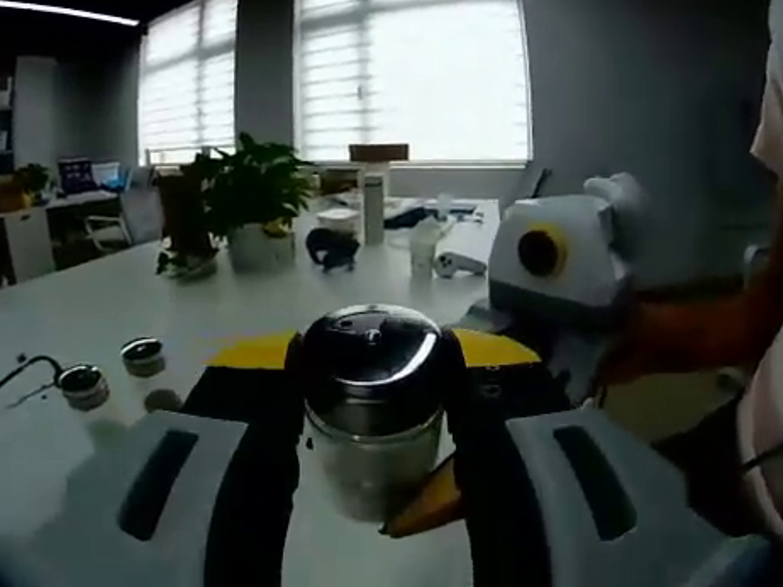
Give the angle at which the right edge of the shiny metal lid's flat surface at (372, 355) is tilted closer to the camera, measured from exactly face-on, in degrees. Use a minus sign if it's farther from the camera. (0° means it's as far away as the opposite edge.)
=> 2
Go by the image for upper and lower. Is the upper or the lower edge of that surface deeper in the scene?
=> Upper
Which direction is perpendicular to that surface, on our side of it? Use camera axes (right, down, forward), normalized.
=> x=-0.01, y=-0.84, z=-0.54
